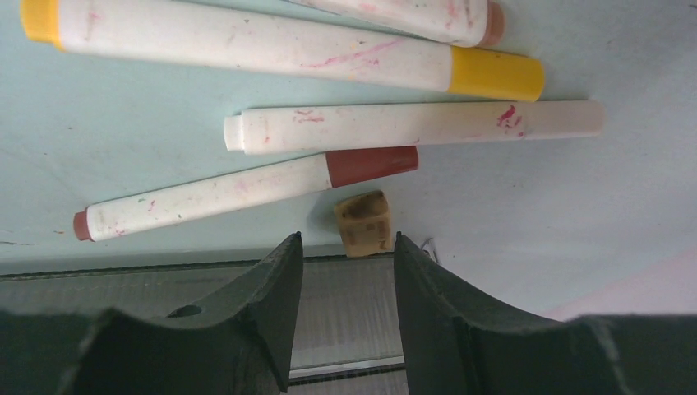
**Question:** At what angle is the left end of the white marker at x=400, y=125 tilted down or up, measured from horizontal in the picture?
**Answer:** 2° down

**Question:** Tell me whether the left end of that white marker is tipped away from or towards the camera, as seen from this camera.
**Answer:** towards

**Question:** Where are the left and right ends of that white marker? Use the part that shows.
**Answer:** x=224, y=133 and x=603, y=117

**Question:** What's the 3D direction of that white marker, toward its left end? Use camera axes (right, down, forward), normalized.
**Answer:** [-0.99, 0.07, -0.14]

